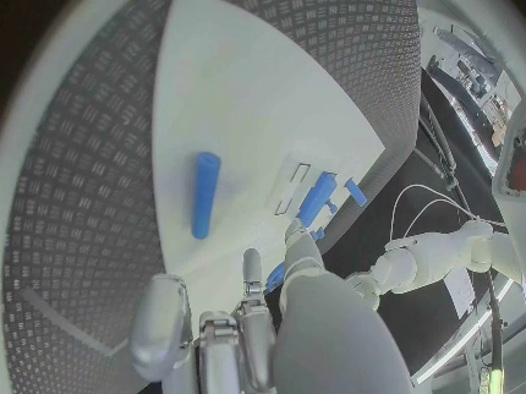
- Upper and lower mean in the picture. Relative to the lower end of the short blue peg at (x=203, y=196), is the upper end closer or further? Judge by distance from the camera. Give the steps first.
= Ends: upper (x=210, y=152); lower (x=199, y=239)
Axis, lower to upper (right, down, forward): [0.35, -0.79, -0.50]
Result: Closer
